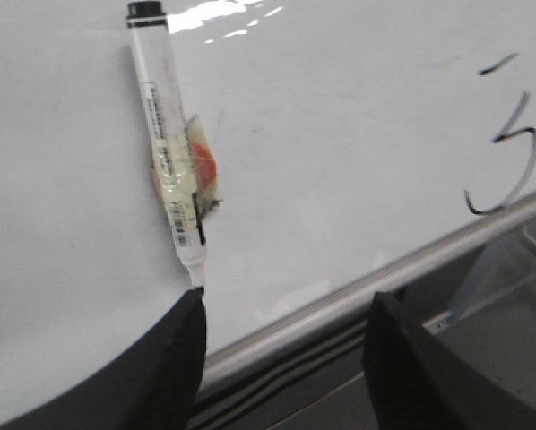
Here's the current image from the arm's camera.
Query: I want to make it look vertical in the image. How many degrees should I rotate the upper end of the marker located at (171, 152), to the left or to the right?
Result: Turn it right by 10°
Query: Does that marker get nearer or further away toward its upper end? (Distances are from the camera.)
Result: Nearer
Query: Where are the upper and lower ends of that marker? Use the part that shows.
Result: (143, 1) and (196, 289)
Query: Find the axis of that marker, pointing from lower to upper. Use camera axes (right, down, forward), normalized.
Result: (-0.09, -0.90, -0.44)
